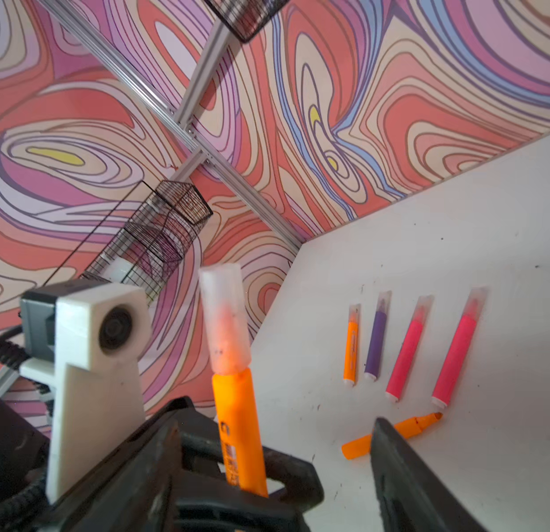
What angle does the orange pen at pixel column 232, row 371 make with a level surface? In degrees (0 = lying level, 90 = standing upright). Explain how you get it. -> Ends: lower column 248, row 501; upper column 219, row 264
Axis, upper to lower (right, down, forward): (0.11, 0.99, 0.11)
Up: (-0.72, -0.62, -0.31)
Result: 47 degrees.
